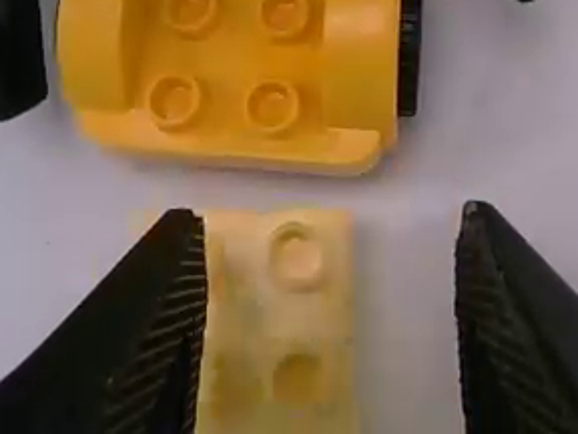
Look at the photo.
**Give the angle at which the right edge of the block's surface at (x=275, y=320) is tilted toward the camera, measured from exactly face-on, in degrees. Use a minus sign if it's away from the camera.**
5

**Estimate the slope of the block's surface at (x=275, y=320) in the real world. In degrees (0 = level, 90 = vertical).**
5°

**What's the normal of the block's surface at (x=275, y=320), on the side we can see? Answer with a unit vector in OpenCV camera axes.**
[-0.08, -0.11, -0.99]

